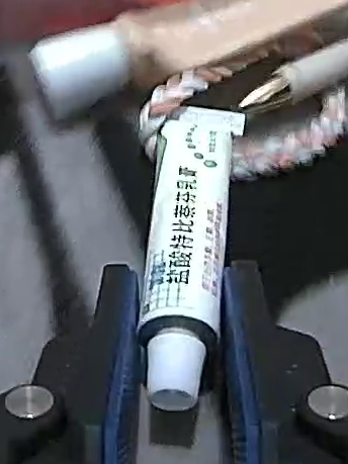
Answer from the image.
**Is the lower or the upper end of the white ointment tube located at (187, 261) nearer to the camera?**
Lower.

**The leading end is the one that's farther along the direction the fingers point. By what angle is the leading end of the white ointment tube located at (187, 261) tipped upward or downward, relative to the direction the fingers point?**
24 degrees up.

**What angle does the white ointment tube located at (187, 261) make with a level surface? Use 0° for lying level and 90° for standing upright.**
6 degrees.

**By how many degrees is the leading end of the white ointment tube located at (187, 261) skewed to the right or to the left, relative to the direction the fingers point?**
5 degrees right.

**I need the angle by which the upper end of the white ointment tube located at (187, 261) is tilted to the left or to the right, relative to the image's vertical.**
6 degrees right.

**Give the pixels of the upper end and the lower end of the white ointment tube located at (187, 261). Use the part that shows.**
(202, 108) and (172, 413)

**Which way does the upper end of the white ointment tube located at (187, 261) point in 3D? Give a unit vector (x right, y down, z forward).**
x=0.09, y=-0.76, z=0.65

